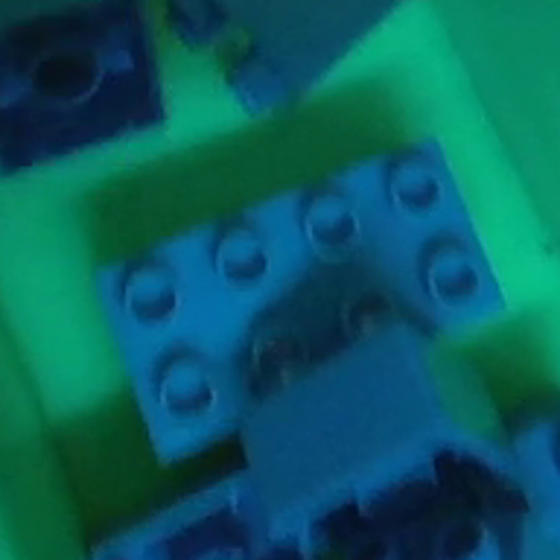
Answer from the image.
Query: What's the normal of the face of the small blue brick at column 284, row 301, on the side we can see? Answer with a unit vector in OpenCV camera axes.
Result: (0.14, -0.02, -0.99)
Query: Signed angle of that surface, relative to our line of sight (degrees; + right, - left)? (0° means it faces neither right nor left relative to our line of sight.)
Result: 8
